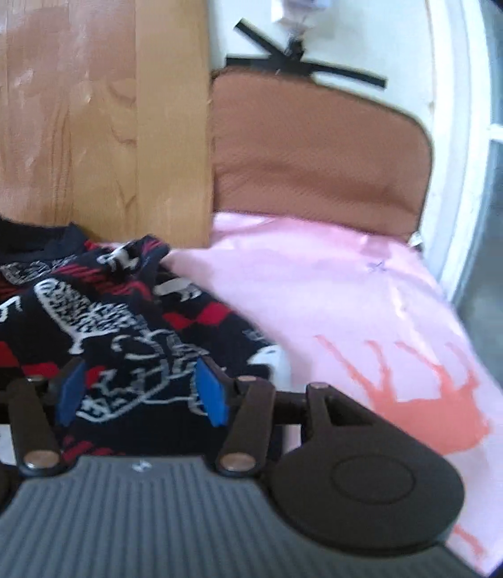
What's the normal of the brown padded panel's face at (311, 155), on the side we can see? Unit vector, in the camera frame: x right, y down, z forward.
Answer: x=0.16, y=0.45, z=-0.88
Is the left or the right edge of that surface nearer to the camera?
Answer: left
